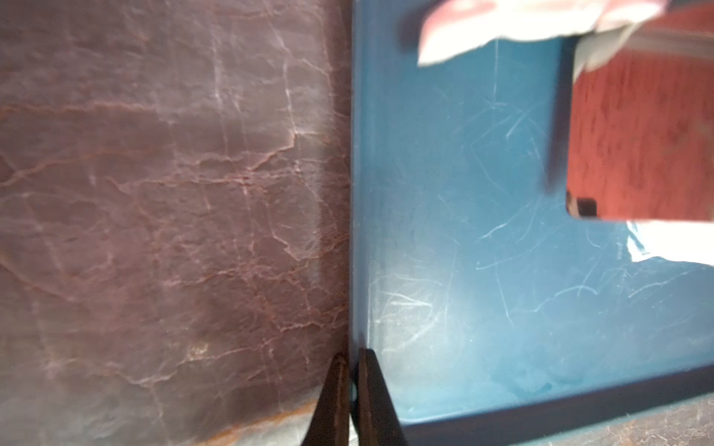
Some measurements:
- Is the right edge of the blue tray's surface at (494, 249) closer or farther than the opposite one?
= farther
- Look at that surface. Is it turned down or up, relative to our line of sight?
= down
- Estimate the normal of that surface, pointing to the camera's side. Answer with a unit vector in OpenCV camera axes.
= (0.20, 0.15, -0.97)
